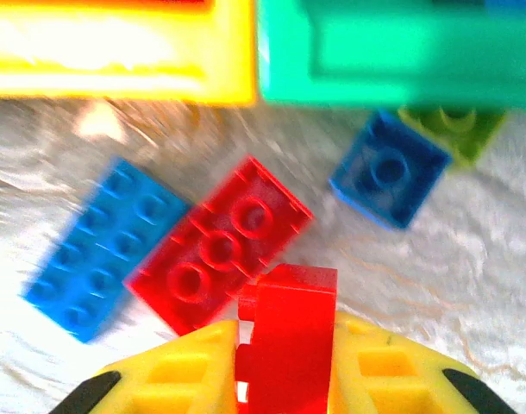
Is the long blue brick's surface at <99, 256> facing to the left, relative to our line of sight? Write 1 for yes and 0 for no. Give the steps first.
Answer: Normal (right, down, forward): [-0.08, -0.06, -0.99]
Result: 1
